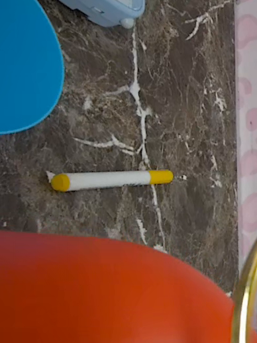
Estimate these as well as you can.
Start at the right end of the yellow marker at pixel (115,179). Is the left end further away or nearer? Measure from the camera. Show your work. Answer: Ends: left (50,183); right (173,175)
Axis, right to left (right, down, forward): x=-0.69, y=0.03, z=-0.73
Result: Nearer.
